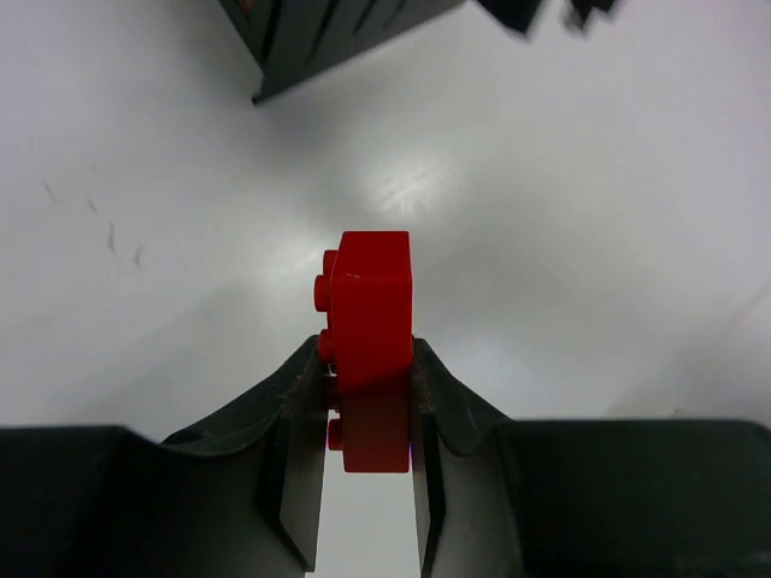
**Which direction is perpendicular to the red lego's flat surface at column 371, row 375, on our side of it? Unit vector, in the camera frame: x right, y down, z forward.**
[0.00, 0.42, -0.91]

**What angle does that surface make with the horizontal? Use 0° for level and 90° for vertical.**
33°

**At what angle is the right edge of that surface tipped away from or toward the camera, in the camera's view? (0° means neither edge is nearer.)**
toward by 2°

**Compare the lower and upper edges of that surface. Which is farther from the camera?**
lower

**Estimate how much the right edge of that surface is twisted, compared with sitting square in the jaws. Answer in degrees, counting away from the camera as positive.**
0

